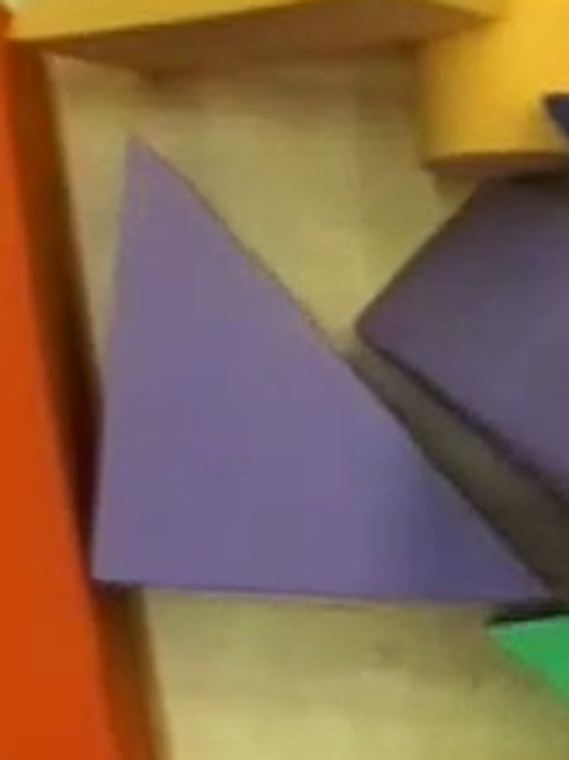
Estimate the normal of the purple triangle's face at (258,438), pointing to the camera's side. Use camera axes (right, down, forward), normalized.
x=-0.09, y=-0.10, z=-0.99
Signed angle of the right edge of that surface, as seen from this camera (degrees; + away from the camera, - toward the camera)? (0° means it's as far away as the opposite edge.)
-6
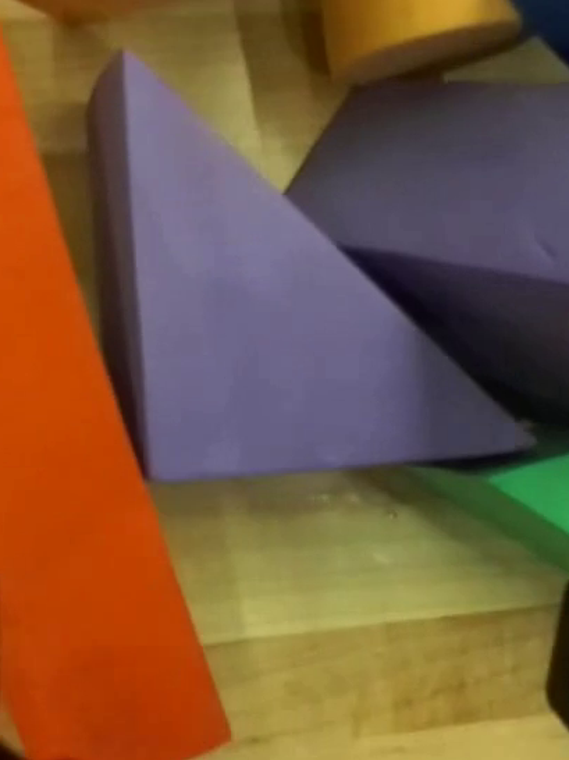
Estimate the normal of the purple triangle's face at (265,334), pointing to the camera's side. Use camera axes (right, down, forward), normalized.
x=0.32, y=-0.05, z=-0.94
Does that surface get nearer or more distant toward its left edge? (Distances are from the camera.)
Nearer
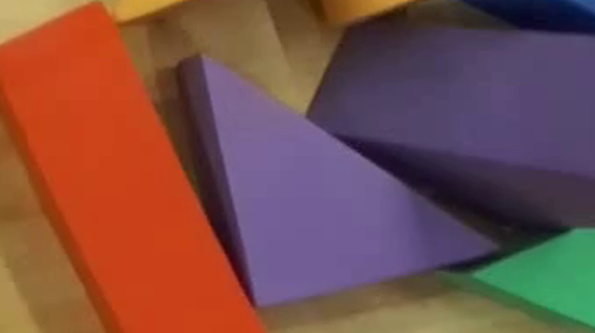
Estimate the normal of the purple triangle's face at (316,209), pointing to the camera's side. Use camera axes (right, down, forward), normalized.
x=0.28, y=-0.07, z=-0.96
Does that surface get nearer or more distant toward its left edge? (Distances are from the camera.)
Nearer
